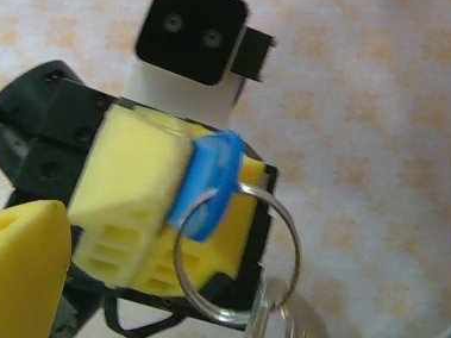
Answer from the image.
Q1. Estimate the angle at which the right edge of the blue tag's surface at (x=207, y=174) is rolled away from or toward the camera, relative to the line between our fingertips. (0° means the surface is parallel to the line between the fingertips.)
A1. 63 degrees toward the camera

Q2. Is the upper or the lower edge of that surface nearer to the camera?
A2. the lower edge

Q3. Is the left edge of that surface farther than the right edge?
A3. yep

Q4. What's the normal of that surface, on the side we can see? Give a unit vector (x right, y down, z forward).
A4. [-0.91, -0.32, -0.26]

